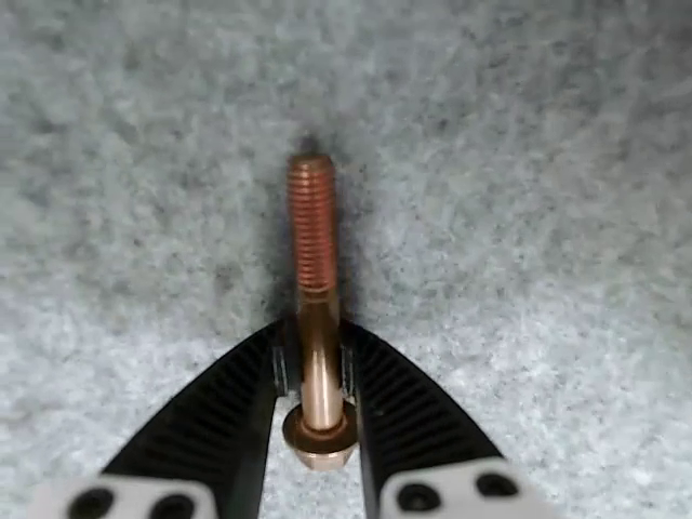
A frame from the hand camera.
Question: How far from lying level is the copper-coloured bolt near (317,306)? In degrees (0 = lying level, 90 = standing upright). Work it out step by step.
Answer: Ends: upper (310,154); lower (324,469)
Axis, lower to upper (right, down, forward): [-0.02, -0.93, -0.36]
Up: [-0.01, 0.42, -0.91]
Result: 4°.

